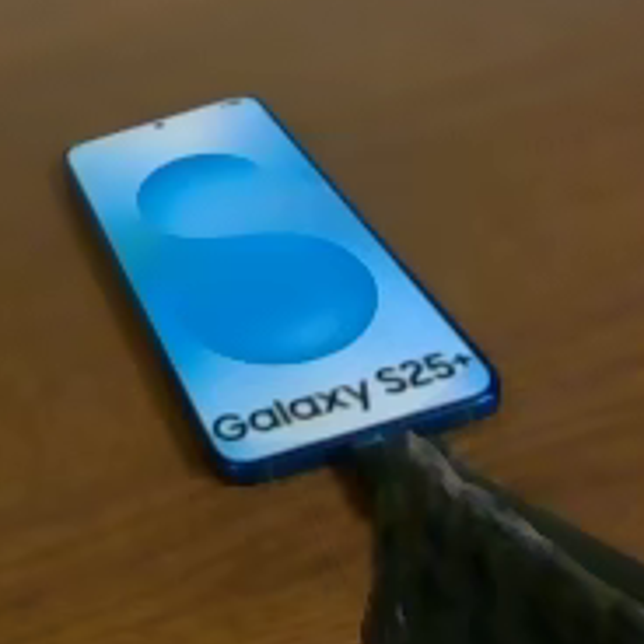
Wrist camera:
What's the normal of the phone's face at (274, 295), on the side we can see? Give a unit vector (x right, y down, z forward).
(-0.03, -0.72, -0.69)

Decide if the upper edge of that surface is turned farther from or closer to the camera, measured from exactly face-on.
Farther from the camera.

